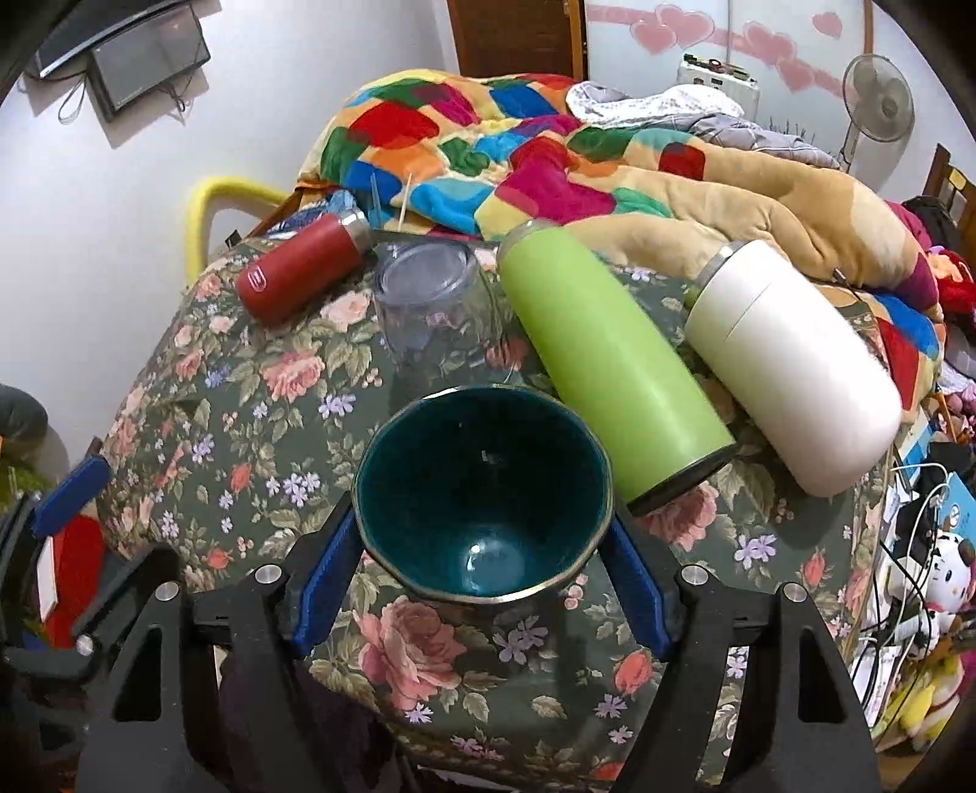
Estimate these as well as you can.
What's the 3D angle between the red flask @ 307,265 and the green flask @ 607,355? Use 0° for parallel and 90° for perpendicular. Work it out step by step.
Ends: right 369,222; left 248,312
Axis, left to right (right, down, forward): [0.77, -0.61, 0.19]
Other ends: upper 510,232; lower 691,488
Other axis, lower to upper: [-0.35, -0.76, 0.54]
Result: 72 degrees.
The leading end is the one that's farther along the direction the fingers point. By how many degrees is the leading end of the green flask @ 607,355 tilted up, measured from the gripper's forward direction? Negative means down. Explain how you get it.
Ends: upper 510,232; lower 691,488
Axis, lower to upper (right, down, forward): [-0.35, -0.76, 0.54]
Fingers: [-0.03, -0.24, 0.97]
Result: 40
